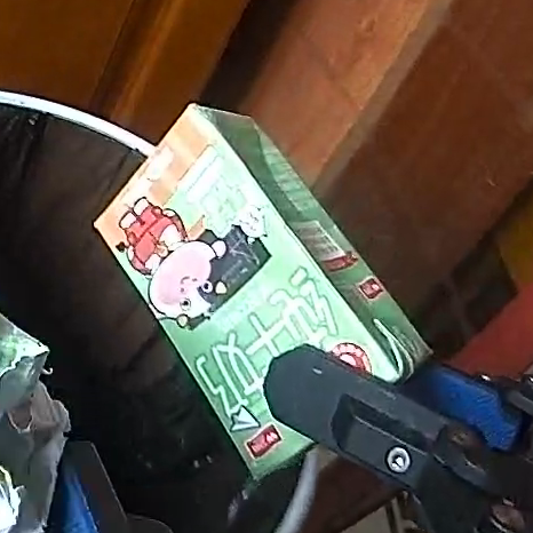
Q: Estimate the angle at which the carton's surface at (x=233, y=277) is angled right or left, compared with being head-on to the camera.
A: 30° left
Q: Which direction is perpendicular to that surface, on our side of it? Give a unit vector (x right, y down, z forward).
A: (-0.45, 0.08, -0.89)
